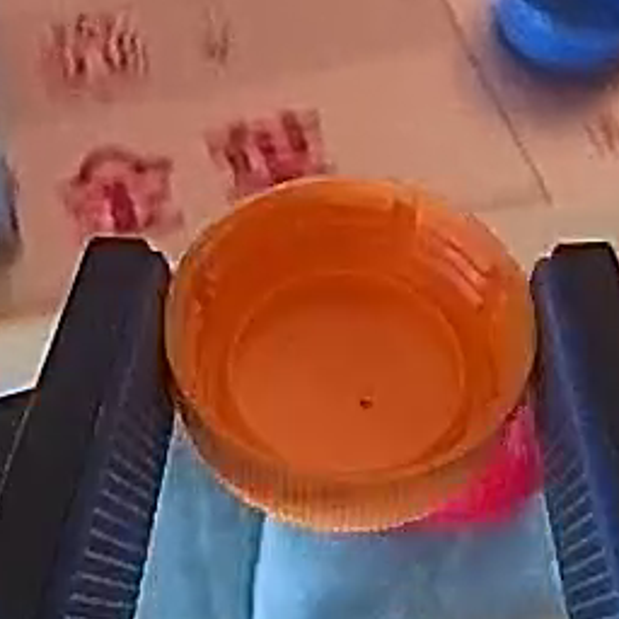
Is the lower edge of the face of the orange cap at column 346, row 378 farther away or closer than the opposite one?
closer
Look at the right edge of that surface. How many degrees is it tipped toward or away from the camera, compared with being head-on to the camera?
5 deg away from the camera
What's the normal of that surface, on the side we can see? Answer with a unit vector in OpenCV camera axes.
(0.06, -0.37, -0.93)
